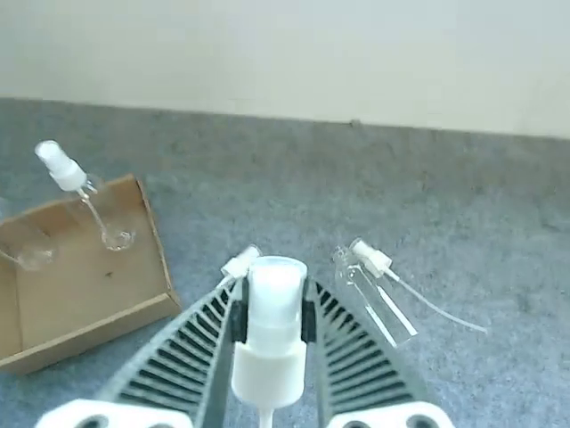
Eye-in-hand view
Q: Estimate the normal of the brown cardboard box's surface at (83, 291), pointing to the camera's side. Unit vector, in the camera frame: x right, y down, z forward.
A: x=-0.05, y=-0.52, z=-0.85
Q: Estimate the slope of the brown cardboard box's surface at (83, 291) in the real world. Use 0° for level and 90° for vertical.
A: 0°
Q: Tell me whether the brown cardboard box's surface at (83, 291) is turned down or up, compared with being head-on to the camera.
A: up
